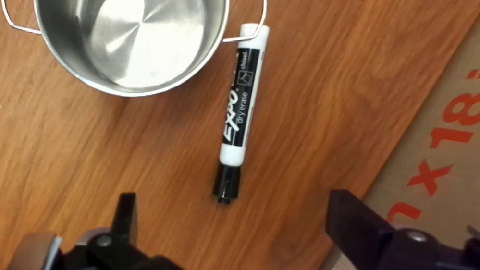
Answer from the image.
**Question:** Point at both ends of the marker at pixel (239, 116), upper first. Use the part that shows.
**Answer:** (255, 22) and (223, 203)

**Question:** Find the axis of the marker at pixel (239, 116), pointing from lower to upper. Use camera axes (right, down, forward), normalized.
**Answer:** (0.16, -0.98, -0.14)

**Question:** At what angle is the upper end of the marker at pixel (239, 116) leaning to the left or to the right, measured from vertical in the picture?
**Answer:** Right by 10°

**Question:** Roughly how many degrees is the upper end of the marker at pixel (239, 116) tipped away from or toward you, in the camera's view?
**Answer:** Toward by 6°

